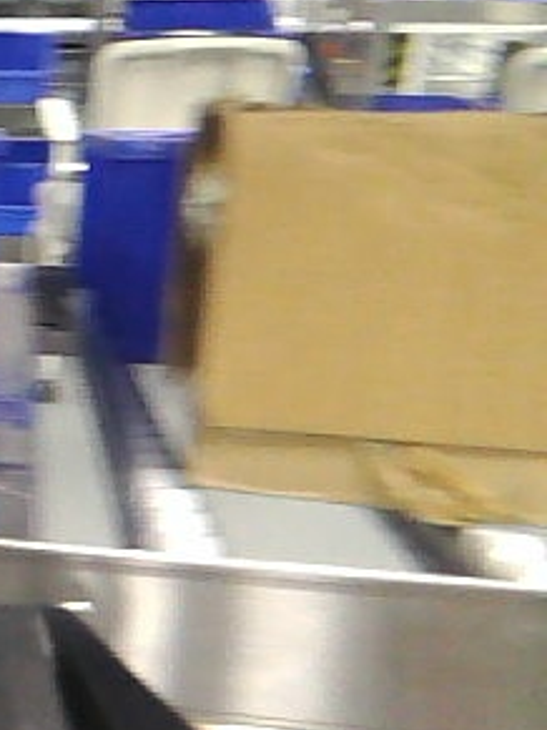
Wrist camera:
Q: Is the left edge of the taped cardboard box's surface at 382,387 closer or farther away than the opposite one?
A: Closer
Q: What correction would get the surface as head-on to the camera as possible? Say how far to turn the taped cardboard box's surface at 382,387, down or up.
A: Turn it 18° down
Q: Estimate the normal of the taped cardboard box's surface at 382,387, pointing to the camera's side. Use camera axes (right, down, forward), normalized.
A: (0.15, -0.32, -0.93)
